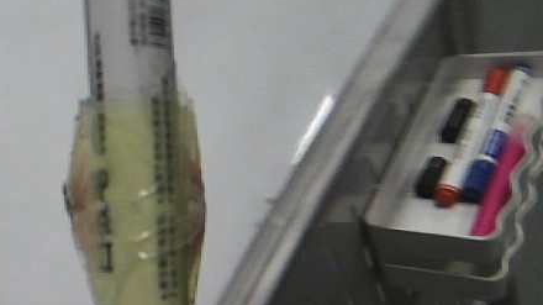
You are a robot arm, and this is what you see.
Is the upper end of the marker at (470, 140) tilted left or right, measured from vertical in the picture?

right

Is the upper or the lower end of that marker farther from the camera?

upper

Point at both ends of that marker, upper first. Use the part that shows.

(502, 69) and (440, 206)

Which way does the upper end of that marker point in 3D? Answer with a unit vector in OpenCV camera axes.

[0.42, -0.67, 0.62]

